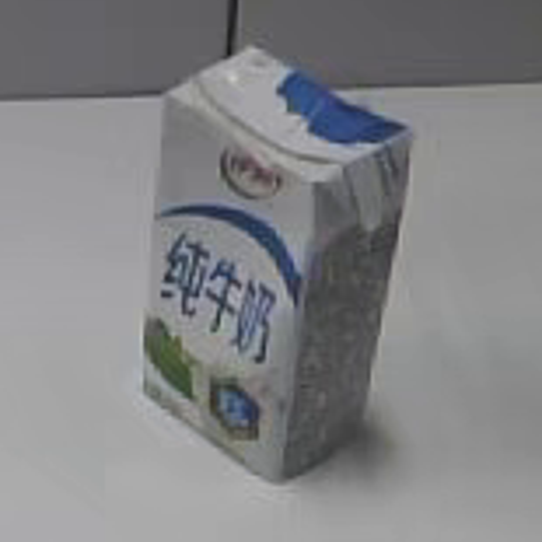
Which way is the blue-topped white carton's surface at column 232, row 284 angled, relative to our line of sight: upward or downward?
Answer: downward
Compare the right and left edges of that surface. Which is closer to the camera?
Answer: the right edge
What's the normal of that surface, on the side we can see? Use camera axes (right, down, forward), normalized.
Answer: [-0.69, 0.30, -0.65]
